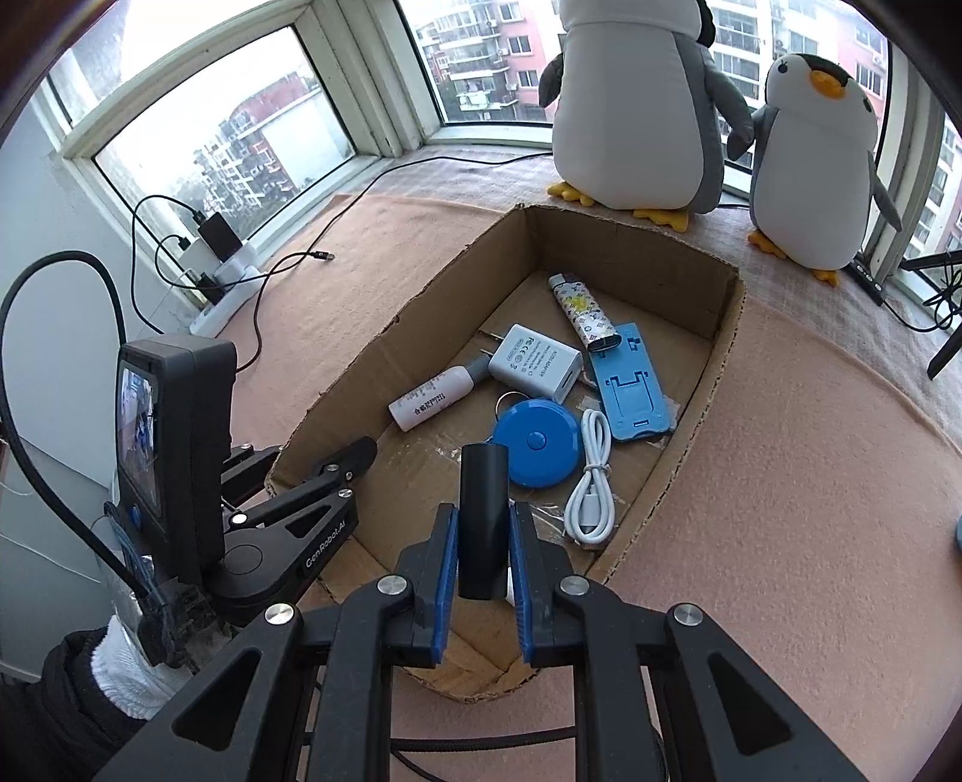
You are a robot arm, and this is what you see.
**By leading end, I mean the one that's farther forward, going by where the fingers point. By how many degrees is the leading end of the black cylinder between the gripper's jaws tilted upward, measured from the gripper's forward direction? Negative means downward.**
58

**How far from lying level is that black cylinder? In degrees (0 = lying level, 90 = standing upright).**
10 deg

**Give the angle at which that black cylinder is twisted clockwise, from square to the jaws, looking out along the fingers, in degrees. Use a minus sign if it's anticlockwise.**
0

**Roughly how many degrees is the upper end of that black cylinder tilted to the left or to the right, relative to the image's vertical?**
0 deg

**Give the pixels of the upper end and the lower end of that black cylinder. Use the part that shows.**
<485, 443> and <483, 599>

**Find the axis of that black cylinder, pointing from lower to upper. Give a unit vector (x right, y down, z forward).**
x=0.01, y=-0.93, z=0.37

